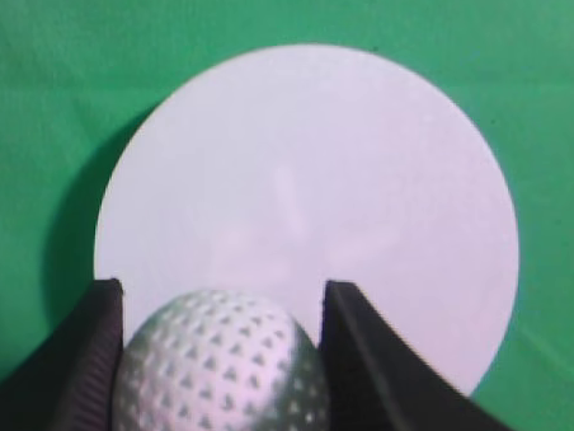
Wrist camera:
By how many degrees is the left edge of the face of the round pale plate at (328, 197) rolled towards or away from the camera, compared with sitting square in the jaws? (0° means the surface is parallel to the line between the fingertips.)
away from the camera by 2°
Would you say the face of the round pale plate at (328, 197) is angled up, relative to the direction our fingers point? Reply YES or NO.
YES
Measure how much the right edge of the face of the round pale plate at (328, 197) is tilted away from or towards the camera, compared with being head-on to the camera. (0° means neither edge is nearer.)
away from the camera by 8°
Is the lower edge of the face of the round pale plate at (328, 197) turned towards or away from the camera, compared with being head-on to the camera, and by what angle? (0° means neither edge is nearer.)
away from the camera by 6°
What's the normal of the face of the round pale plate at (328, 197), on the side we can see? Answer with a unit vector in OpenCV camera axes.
x=0.07, y=0.14, z=-0.99
